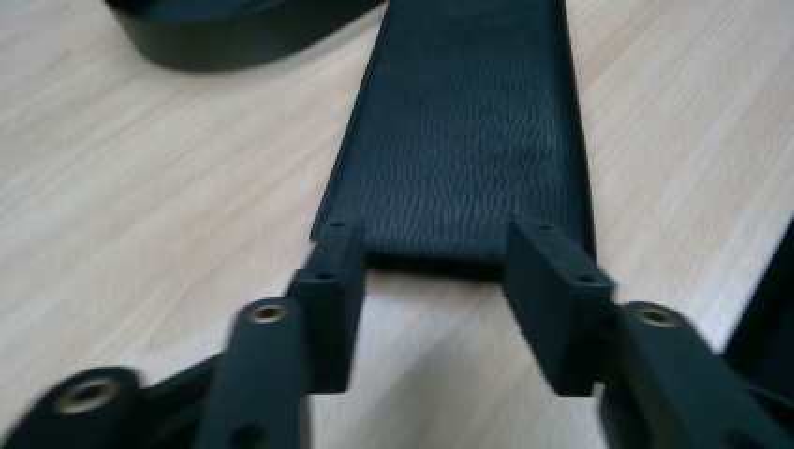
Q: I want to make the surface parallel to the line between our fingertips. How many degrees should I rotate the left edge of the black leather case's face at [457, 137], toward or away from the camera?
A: turn it toward the camera by 5°
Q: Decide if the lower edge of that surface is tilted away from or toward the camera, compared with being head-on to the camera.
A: toward
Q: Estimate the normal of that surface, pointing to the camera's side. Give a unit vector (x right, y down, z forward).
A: [-0.09, -0.55, -0.83]
